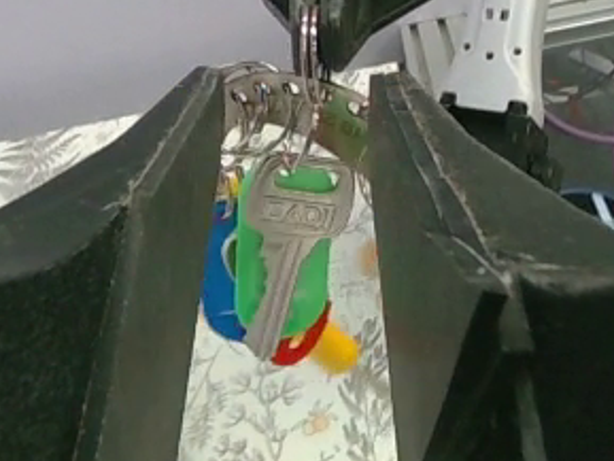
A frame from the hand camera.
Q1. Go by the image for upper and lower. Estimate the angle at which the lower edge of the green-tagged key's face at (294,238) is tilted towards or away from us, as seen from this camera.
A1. 24° away from us.

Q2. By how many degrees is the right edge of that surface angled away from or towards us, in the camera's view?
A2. 2° towards us.

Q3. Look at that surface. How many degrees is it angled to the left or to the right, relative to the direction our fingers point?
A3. 2° to the left.

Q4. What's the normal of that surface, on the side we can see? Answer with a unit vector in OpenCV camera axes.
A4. [-0.02, 0.40, -0.91]

